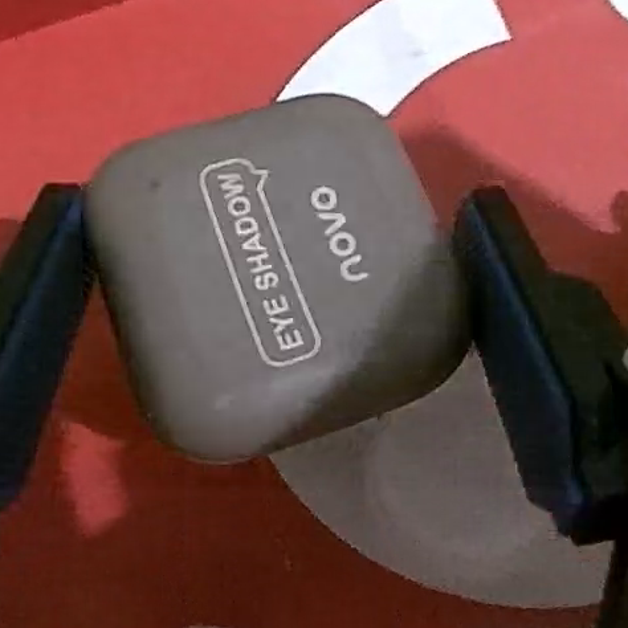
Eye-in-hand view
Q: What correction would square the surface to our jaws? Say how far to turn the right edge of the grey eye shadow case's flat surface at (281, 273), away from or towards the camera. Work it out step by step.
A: Normal (right, down, forward): [0.14, -0.27, -0.95]
Line between the fingertips: [1.00, -0.01, 0.06]
Result: turn it towards the camera by 5 degrees
